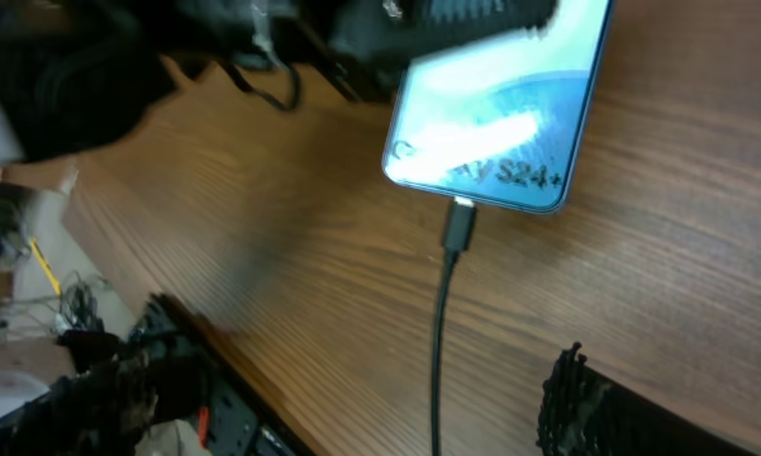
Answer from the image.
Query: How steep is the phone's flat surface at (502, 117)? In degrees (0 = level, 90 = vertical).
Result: 15 deg.
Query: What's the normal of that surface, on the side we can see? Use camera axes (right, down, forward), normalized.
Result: (-0.29, -0.06, -0.96)
